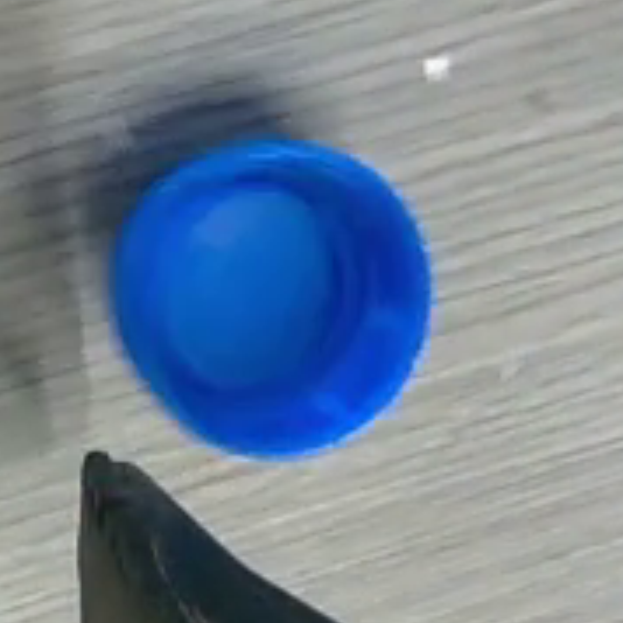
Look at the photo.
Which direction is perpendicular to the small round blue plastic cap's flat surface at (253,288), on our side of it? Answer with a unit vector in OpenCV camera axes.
[0.22, 0.30, -0.93]
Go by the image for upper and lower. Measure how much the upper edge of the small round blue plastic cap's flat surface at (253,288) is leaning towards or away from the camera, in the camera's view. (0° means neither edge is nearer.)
17° towards the camera
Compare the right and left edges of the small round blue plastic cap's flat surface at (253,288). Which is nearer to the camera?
the left edge
